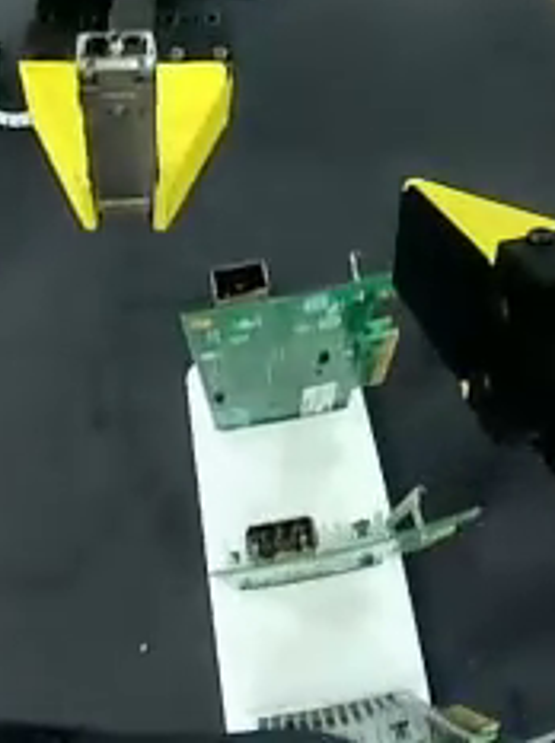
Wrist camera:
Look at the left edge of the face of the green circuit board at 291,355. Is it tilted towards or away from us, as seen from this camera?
towards

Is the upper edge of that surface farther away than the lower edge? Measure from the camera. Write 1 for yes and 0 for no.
0

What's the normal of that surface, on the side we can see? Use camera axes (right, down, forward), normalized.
x=0.20, y=0.91, z=-0.36

